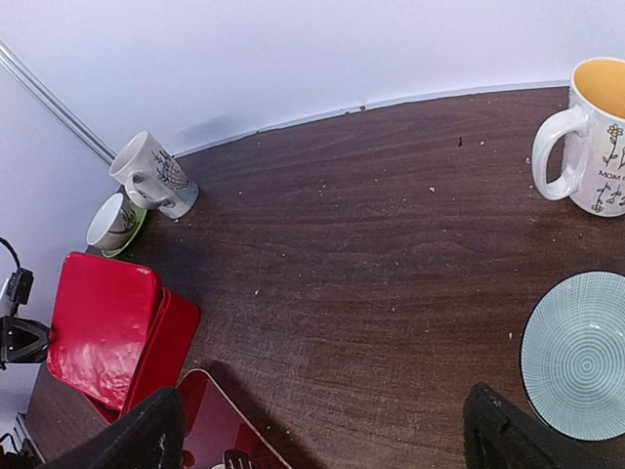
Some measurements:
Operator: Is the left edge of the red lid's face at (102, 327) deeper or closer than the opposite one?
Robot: Deeper
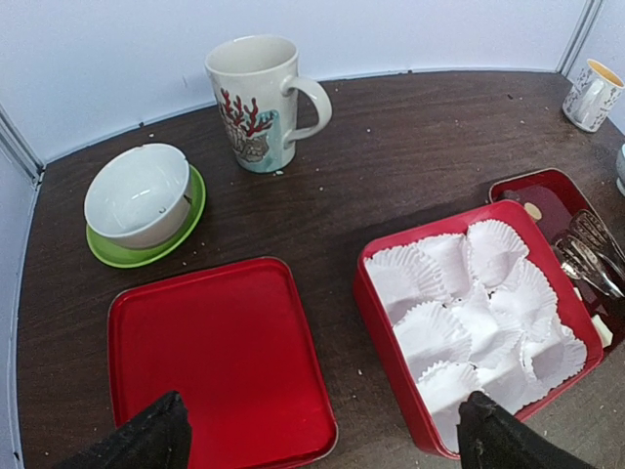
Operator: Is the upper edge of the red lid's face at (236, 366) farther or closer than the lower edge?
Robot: Farther
